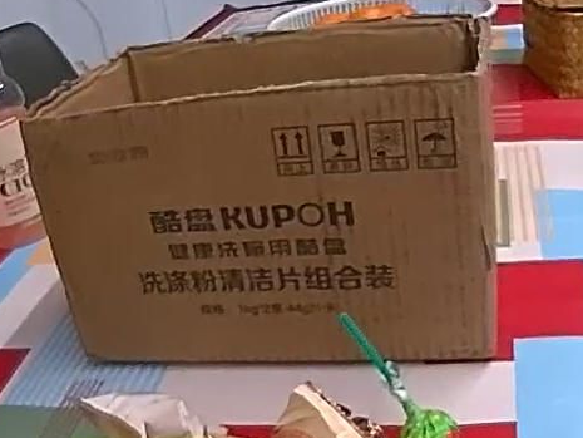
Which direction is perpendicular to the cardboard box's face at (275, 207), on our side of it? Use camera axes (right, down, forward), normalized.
(-0.22, 0.45, -0.86)
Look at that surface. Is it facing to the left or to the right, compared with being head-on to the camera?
left
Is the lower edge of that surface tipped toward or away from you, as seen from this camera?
away
